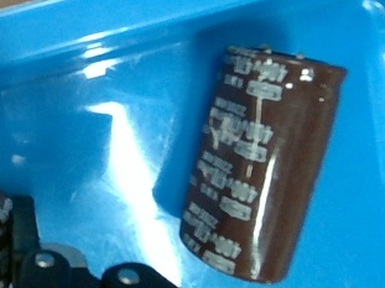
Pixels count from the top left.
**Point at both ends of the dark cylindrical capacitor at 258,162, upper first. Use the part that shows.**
284,52 and 230,274

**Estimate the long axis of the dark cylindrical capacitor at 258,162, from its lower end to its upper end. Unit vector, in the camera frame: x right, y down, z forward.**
[0.22, -0.95, -0.23]

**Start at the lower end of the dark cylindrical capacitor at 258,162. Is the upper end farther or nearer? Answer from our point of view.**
nearer

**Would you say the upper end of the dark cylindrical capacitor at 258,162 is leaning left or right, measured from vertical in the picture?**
right

